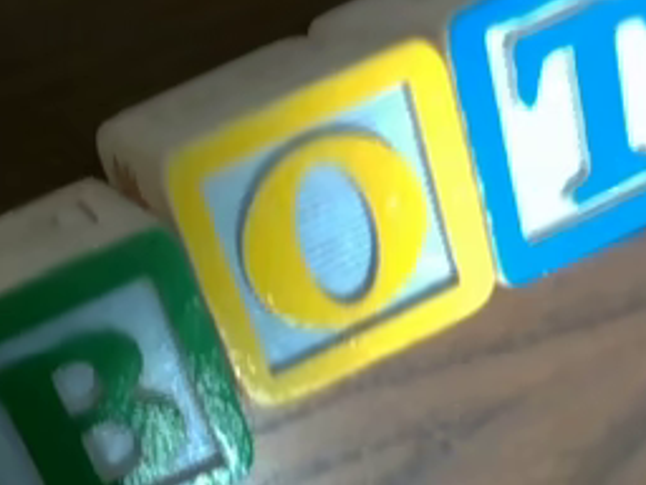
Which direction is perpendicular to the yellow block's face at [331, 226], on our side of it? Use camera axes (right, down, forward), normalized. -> x=0.42, y=0.21, z=-0.88
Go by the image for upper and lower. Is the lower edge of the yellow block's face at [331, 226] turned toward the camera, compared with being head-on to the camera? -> no
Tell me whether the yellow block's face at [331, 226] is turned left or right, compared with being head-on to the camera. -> right
